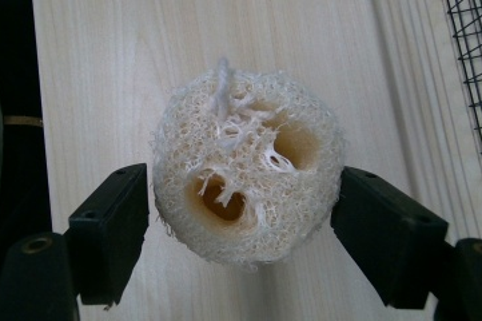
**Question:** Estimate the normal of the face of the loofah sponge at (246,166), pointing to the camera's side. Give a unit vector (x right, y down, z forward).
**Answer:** [0.11, 0.07, -0.99]

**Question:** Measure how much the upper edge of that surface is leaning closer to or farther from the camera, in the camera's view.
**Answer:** 5 degrees closer to the camera

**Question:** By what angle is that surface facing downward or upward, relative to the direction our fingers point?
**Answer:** 13 degrees upward

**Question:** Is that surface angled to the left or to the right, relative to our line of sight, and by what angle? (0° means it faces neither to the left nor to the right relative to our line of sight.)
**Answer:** 8 degrees to the right

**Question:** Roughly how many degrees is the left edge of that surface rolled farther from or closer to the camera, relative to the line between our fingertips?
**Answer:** 0 degrees

